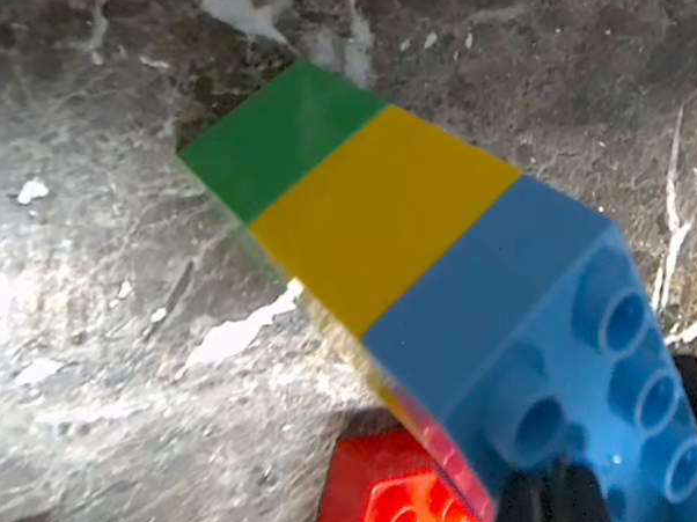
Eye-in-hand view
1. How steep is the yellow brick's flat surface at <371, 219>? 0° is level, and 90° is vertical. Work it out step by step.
Normal (right, down, forward): [-0.48, -0.61, -0.63]
Up: [0.47, 0.38, -0.80]
Result: 87 degrees
